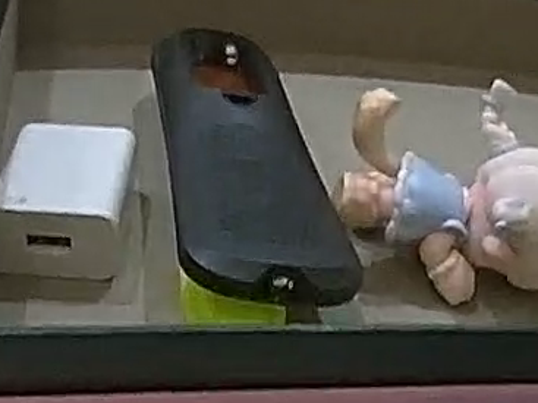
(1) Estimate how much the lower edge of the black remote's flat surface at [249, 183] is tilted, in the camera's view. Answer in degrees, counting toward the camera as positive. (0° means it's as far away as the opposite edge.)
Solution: 58
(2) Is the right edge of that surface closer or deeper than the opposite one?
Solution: Deeper
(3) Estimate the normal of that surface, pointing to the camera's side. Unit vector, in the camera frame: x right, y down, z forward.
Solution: (0.22, -0.82, -0.53)
